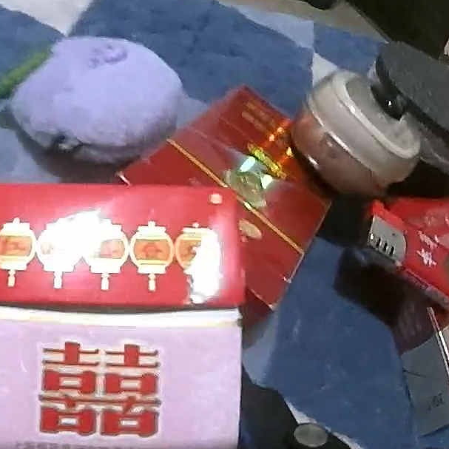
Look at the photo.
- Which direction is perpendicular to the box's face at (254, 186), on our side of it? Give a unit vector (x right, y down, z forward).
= (0.39, -0.53, -0.75)
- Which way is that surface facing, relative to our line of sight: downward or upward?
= up
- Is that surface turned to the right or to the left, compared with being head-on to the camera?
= right
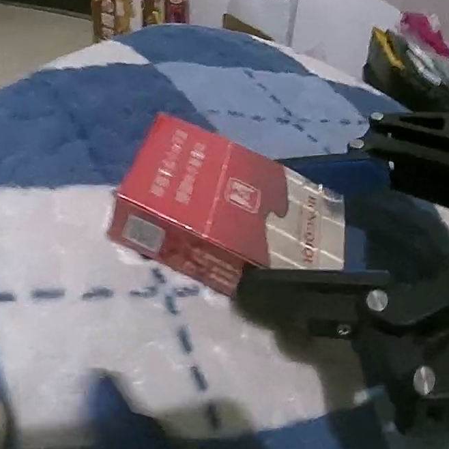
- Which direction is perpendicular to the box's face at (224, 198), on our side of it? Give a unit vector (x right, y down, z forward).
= (0.36, -0.65, -0.67)
